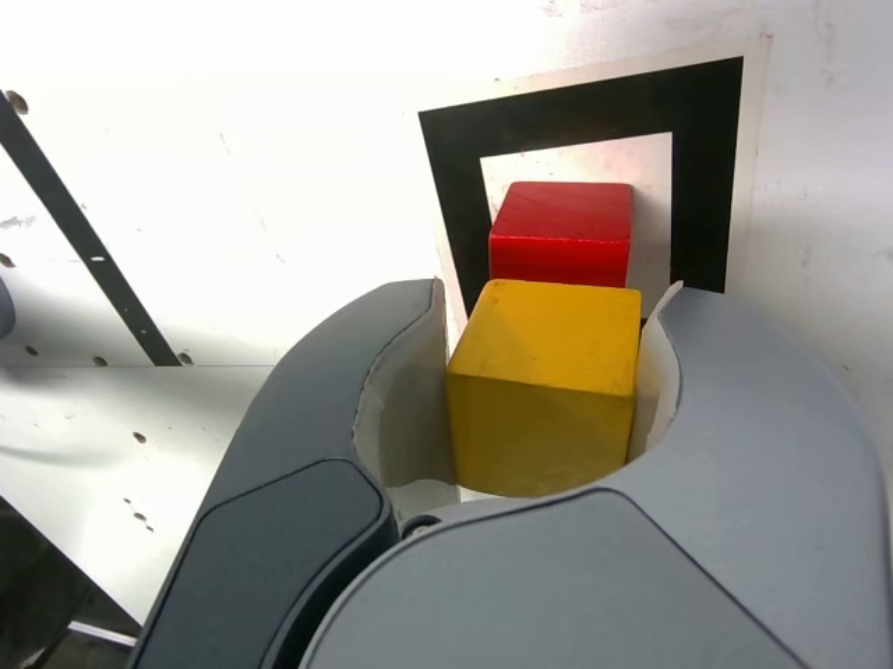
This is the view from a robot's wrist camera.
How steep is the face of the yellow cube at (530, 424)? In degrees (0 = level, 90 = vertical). 8°
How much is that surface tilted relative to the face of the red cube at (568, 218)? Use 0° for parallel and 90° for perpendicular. 82°
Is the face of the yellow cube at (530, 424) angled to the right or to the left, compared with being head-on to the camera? left
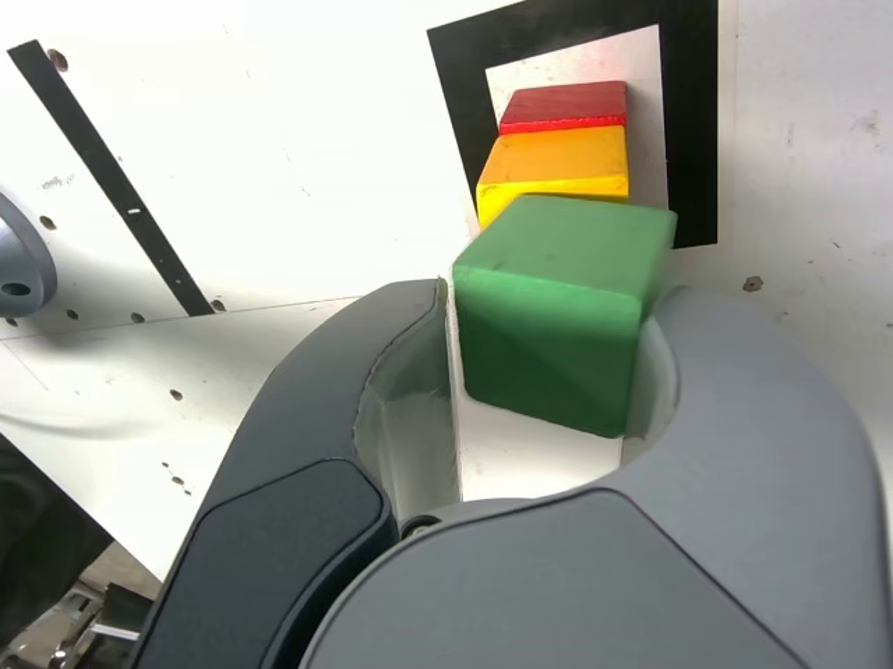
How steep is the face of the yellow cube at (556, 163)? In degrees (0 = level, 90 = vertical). 89°
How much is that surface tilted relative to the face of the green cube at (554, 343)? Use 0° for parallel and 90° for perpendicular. 80°
